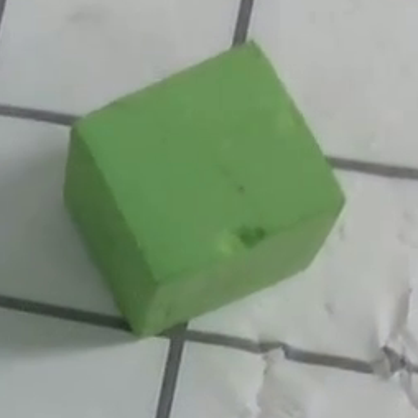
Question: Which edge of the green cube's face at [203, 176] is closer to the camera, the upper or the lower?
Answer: lower

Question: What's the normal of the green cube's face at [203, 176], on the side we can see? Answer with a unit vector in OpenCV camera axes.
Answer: [0.12, -0.37, -0.92]

